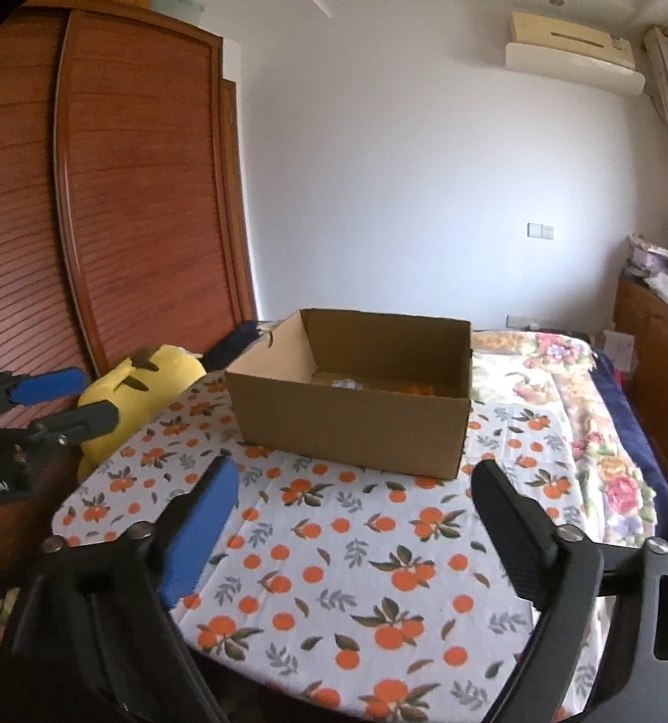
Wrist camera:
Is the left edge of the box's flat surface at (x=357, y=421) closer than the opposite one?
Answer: No.
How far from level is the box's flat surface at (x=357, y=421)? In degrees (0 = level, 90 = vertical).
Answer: 88°.
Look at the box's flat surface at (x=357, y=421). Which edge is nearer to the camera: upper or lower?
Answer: The upper edge.
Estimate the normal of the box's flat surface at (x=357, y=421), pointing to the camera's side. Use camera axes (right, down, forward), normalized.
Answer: x=-0.33, y=0.49, z=-0.81
